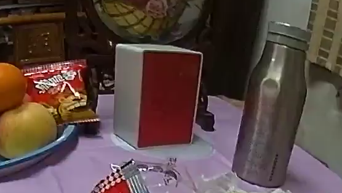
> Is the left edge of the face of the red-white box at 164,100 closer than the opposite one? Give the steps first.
Normal (right, down, forward): x=0.52, y=0.25, z=-0.82
Result: yes
